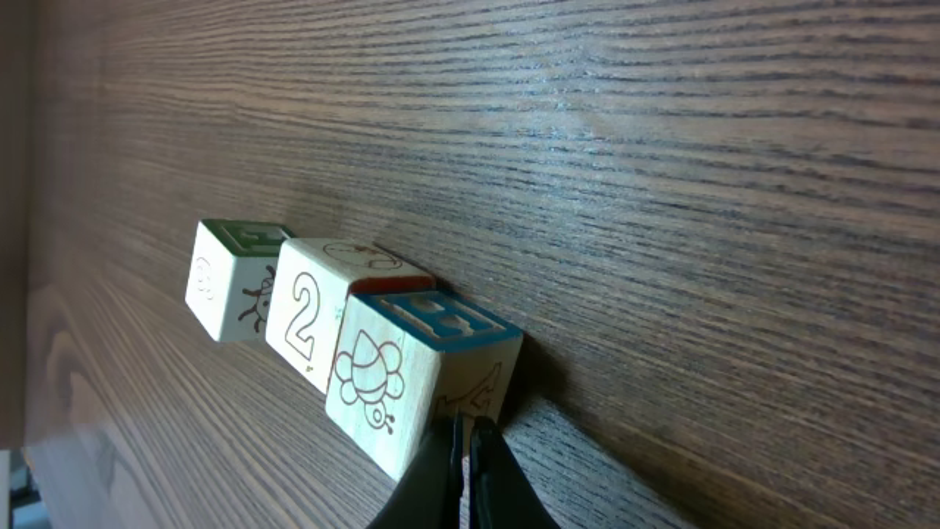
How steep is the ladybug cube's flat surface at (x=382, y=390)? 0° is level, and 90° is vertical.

2 degrees

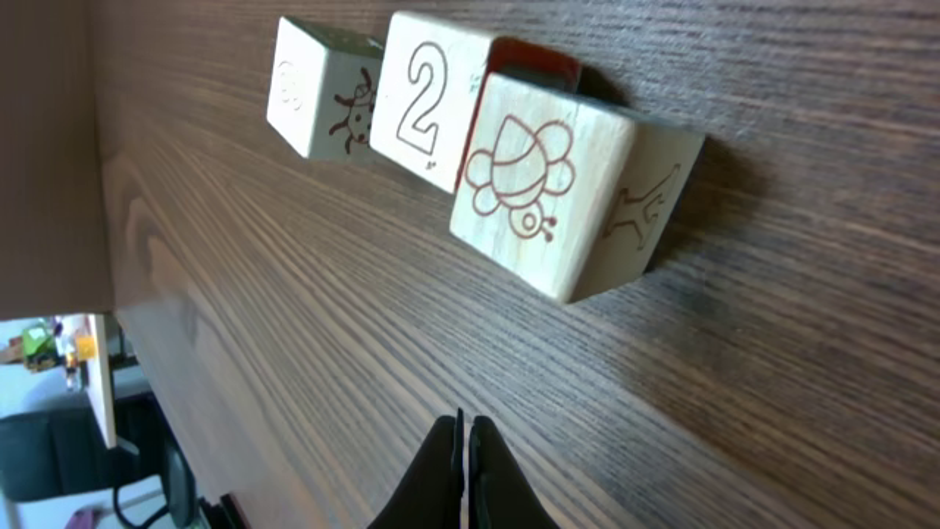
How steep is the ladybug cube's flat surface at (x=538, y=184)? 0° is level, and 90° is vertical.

0 degrees

